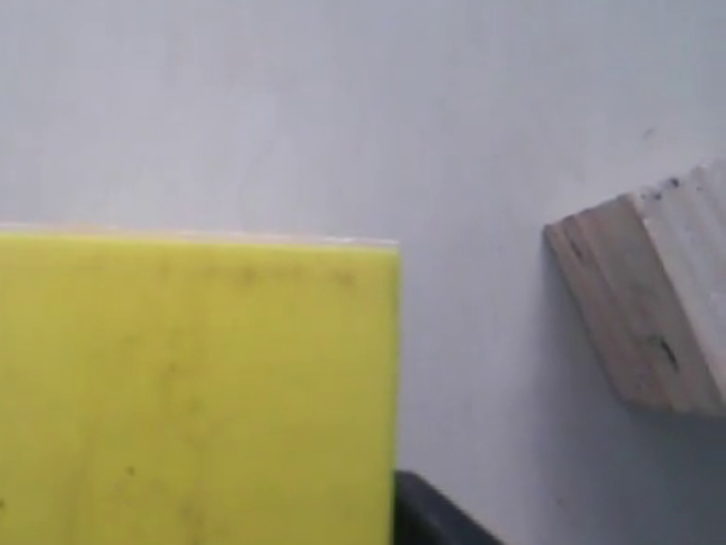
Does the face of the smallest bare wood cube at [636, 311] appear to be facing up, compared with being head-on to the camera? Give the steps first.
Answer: Normal (right, down, forward): [-0.91, 0.35, -0.21]
Result: No
